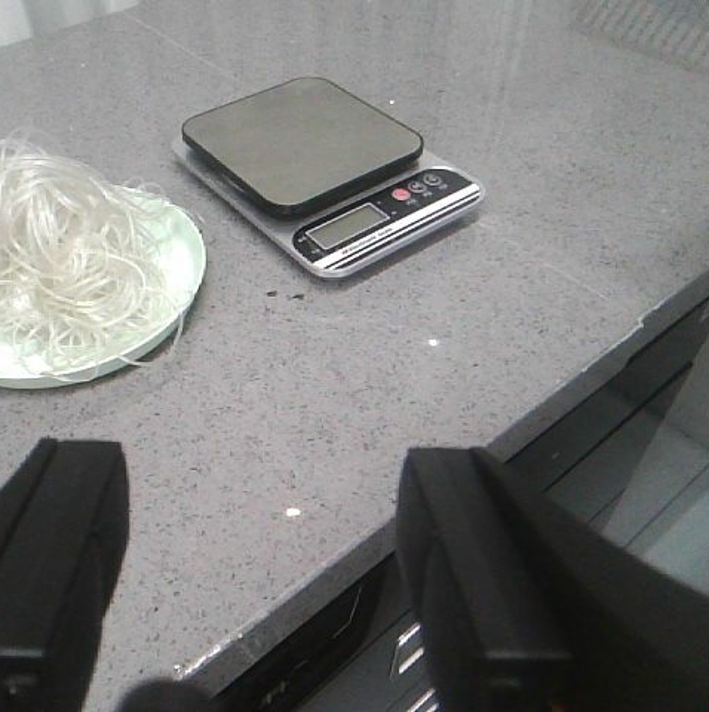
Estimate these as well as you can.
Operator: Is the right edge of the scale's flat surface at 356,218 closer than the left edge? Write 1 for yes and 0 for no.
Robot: 0
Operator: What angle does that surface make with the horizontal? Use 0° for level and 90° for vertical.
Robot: 7°
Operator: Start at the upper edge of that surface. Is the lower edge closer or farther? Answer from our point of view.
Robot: closer
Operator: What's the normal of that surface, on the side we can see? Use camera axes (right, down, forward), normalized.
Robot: [0.13, -0.61, -0.78]
